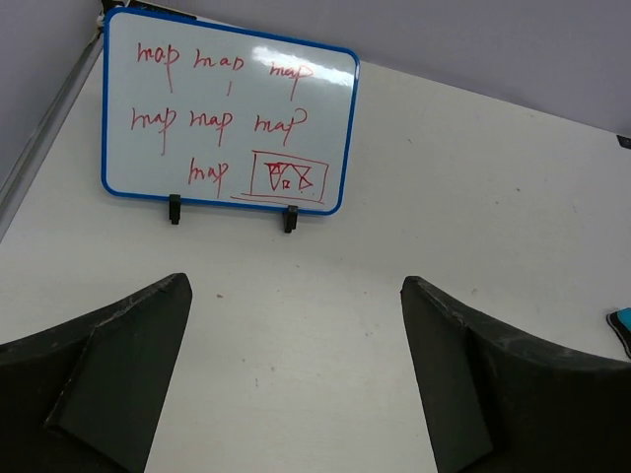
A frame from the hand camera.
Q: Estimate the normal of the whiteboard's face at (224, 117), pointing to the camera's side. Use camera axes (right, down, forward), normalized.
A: [0.21, 0.21, -0.95]
